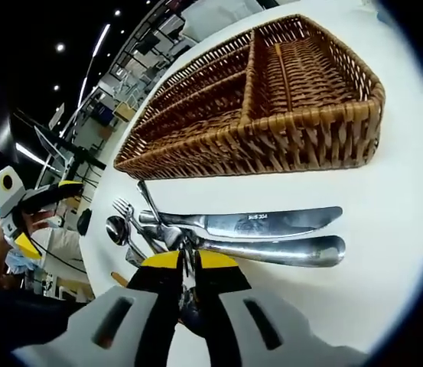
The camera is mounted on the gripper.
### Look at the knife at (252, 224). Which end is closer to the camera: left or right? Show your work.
Ends: left (159, 220); right (342, 217)
Axis, right to left (right, down, forward): [-0.80, 0.13, 0.59]
Result: the right end

